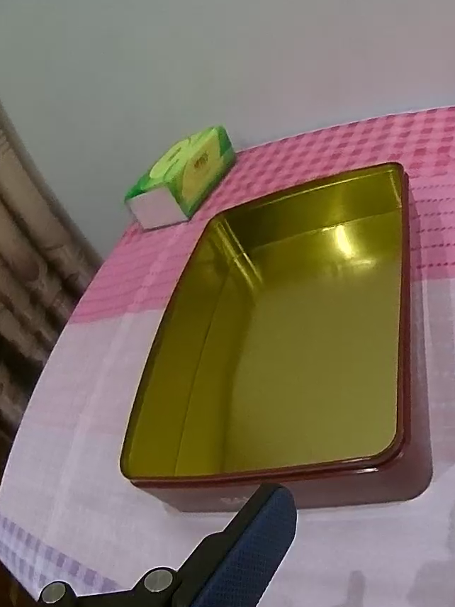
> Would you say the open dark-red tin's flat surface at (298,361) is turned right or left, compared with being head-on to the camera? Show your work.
Normal (right, down, forward): x=-0.53, y=-0.63, z=-0.56
Result: Left
